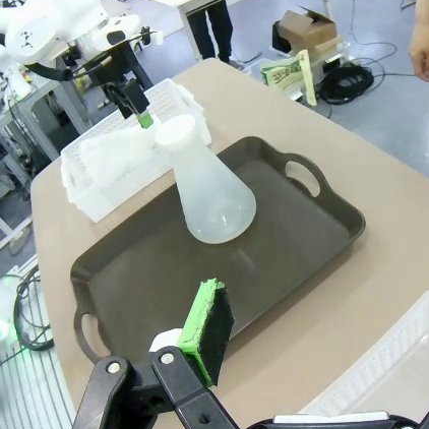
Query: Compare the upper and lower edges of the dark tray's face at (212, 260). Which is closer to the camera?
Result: The lower edge.
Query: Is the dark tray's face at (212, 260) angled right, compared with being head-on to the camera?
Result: No.
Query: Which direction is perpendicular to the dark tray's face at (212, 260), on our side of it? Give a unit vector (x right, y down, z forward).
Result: x=-0.38, y=-0.61, z=-0.69
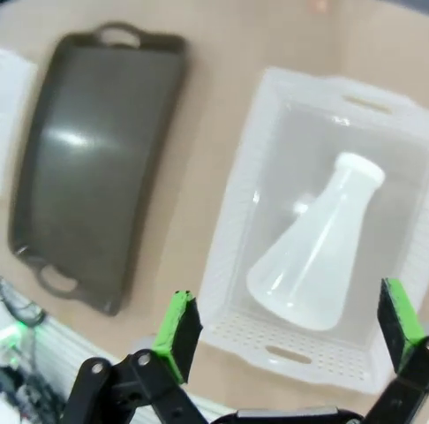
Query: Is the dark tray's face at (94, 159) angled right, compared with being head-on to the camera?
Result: No.
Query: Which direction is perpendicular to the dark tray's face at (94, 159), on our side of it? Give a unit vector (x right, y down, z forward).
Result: x=-0.35, y=0.04, z=-0.93
